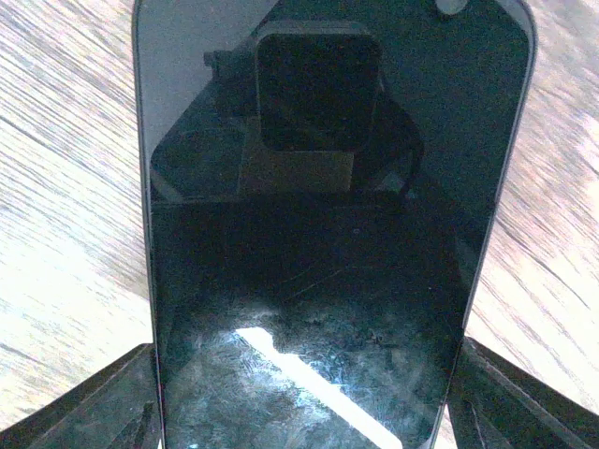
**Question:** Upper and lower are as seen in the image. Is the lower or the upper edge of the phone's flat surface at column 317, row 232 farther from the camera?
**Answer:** the lower edge

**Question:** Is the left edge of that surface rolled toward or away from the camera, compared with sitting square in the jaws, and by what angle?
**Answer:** 4 deg toward the camera

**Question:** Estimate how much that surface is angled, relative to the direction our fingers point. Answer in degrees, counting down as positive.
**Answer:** -6

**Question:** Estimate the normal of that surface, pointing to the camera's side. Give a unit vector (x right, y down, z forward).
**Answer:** x=0.06, y=0.31, z=-0.95

